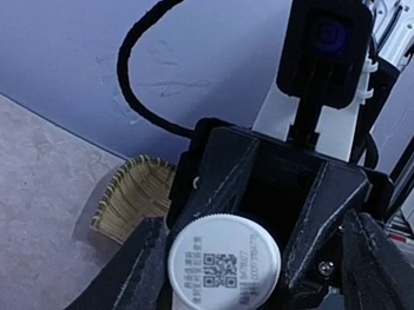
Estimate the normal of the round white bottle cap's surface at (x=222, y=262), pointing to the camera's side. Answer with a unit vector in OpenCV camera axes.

[-0.11, -0.26, -0.96]

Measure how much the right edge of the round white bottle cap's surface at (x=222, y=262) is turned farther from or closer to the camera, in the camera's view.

Closer by 5°.

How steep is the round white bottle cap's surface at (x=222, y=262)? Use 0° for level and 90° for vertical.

55°.

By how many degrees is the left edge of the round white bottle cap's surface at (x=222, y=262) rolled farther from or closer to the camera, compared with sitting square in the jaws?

0°.

